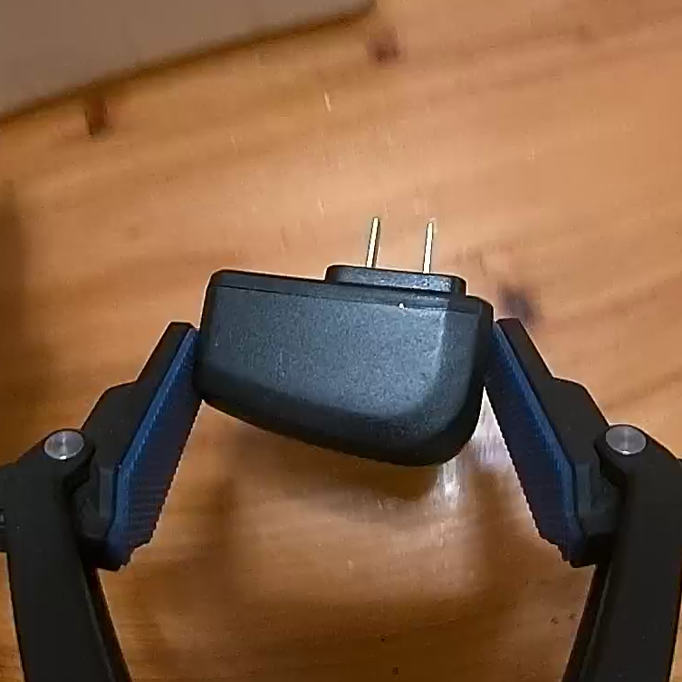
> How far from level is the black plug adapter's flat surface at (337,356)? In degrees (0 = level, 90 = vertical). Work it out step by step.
Normal (right, down, forward): [-0.20, -0.17, -0.97]
Up: [-0.11, -0.33, -0.94]
Result: 11°
